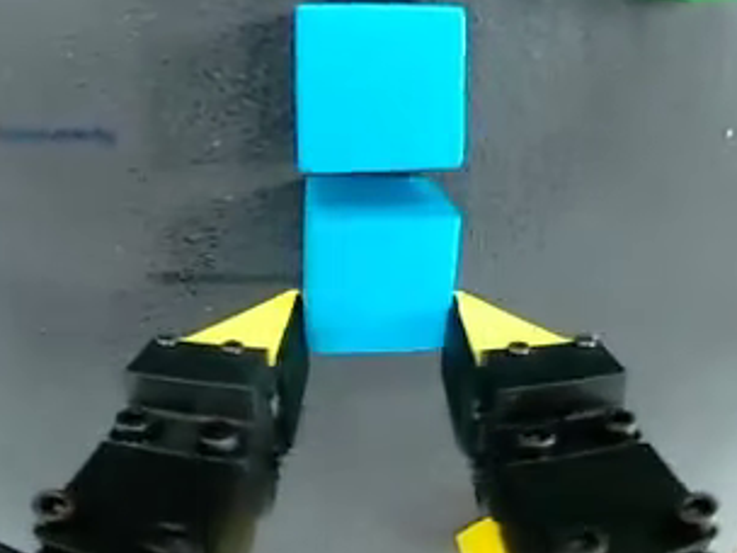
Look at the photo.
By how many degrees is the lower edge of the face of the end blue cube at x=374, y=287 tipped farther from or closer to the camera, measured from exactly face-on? 27° farther from the camera
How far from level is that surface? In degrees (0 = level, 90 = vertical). 2°
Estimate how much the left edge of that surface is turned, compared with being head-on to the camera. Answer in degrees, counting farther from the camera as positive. -7
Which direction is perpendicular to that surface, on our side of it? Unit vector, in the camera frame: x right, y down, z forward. x=0.10, y=0.43, z=-0.90
